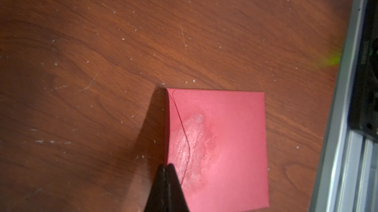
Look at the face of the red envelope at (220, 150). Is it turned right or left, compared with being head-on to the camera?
Right
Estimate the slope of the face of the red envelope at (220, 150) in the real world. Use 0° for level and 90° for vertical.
3 degrees
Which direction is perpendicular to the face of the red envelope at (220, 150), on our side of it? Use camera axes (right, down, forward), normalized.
x=0.42, y=0.01, z=-0.91
